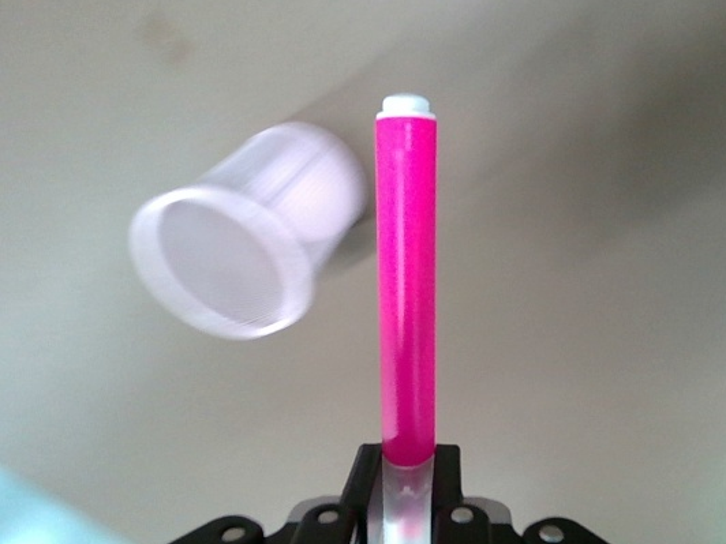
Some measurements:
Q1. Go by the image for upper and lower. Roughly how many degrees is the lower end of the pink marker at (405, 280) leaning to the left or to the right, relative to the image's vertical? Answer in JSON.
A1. {"direction": "right", "degrees": 1}

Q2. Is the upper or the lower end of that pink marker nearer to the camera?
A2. upper

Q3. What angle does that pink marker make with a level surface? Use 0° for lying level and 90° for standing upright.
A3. 22°

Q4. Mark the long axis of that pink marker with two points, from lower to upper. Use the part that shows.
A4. (409, 466) and (402, 94)

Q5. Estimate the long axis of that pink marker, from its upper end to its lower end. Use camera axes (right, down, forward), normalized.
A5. x=0.04, y=0.98, z=0.22

